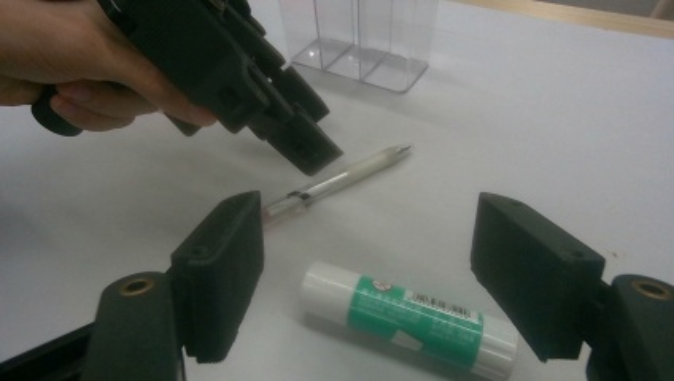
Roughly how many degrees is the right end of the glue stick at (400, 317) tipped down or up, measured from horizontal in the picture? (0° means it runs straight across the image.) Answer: down by 20°
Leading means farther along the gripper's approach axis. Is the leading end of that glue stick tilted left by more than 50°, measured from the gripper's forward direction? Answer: yes
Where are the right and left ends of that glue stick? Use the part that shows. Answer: (515, 358) and (303, 282)
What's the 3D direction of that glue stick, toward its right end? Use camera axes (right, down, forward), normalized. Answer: (0.92, 0.24, -0.30)
